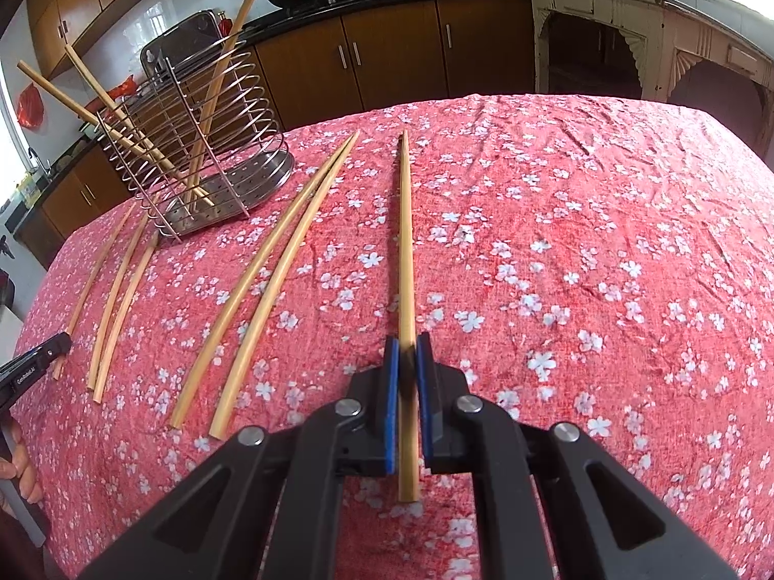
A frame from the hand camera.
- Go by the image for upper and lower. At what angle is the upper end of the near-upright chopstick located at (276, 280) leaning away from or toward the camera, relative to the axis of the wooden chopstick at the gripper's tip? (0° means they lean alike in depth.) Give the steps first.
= Ends: upper (358, 130); lower (216, 437)
Axis, lower to upper (right, down, forward): (0.20, -0.82, 0.54)
Other ends: upper (405, 130); lower (408, 502)
Other axis, lower to upper: (0.03, -0.80, 0.60)
Result: 8° toward the camera.
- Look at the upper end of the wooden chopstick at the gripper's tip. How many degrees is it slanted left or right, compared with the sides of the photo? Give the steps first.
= Ends: upper (405, 130); lower (408, 502)
Result: 0°.
